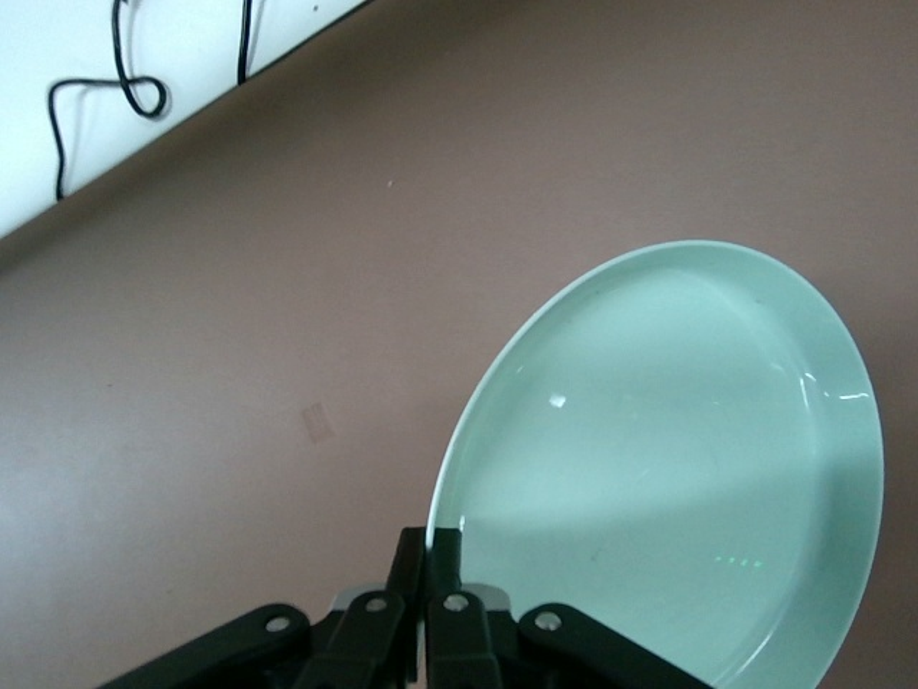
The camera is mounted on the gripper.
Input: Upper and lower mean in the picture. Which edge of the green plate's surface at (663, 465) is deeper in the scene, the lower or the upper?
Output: the lower edge
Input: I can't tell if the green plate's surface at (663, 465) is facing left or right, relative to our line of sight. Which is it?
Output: right
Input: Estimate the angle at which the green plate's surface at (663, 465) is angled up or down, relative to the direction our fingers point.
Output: down by 2°
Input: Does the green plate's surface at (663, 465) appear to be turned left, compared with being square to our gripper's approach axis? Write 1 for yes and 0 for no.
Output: 0
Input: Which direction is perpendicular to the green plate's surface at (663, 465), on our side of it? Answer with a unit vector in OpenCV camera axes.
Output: [0.26, 0.10, -0.96]
